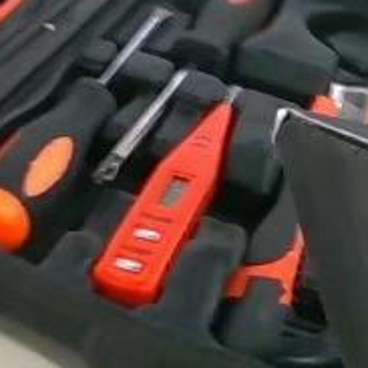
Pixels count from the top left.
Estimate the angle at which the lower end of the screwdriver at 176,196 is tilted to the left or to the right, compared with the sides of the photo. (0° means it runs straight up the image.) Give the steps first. Ends: lower 116,303; upper 237,89
Result: 30° left
